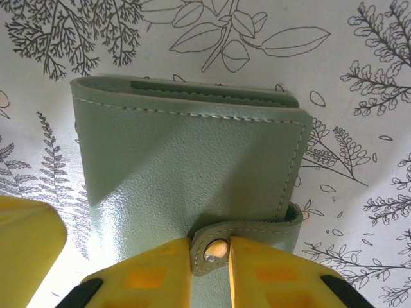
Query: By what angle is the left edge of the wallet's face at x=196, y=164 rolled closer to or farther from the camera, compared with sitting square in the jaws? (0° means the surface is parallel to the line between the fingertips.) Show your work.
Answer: Normal (right, down, forward): [-0.04, 0.39, -0.92]
Line between the fingertips: [1.00, -0.02, -0.01]
Result: 2° farther from the camera
